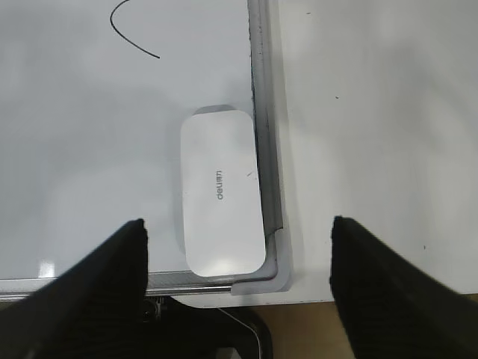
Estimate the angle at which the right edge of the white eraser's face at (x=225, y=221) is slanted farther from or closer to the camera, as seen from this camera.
Closer to the camera by 7 degrees.

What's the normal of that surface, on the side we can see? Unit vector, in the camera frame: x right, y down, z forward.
(-0.09, -0.19, -0.98)

